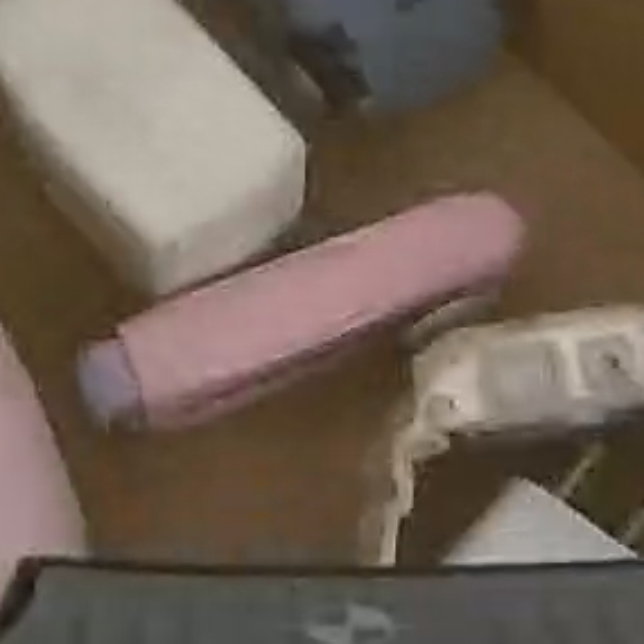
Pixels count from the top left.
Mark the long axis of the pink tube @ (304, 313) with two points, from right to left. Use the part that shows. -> (522, 217) and (84, 402)
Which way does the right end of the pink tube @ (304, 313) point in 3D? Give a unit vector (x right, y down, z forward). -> (0.90, -0.40, 0.19)
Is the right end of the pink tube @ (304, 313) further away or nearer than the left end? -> further away
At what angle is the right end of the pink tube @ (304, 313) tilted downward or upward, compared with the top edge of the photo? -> up by 23°
